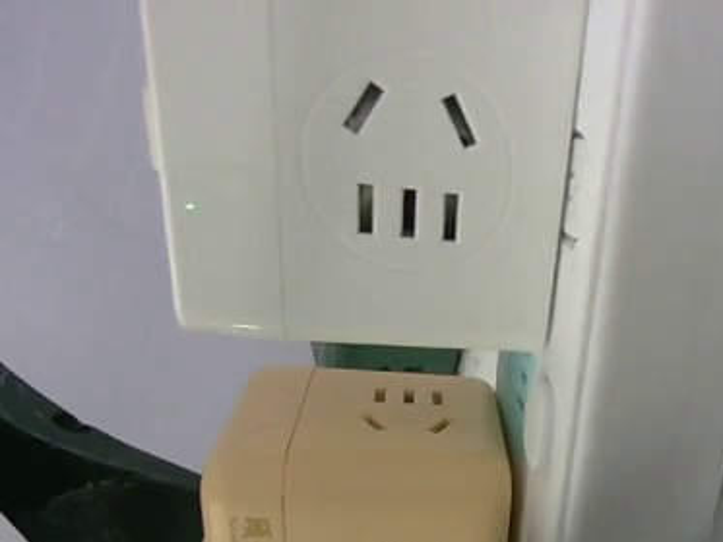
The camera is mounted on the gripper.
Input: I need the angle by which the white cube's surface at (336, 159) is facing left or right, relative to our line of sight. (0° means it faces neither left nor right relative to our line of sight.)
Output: left by 10°
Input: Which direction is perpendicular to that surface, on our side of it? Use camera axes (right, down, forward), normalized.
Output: x=-0.14, y=0.22, z=-0.97
